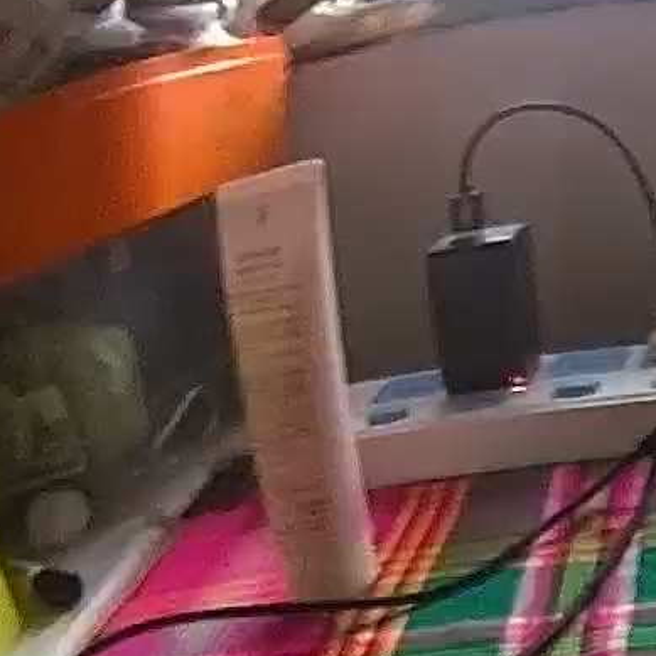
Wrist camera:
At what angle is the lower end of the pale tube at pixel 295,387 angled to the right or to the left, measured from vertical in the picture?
Right by 10 degrees.
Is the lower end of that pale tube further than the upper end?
Yep.
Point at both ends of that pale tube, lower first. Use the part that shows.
341,602 and 268,170
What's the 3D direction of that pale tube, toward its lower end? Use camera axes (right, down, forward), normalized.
(0.20, 0.97, 0.13)
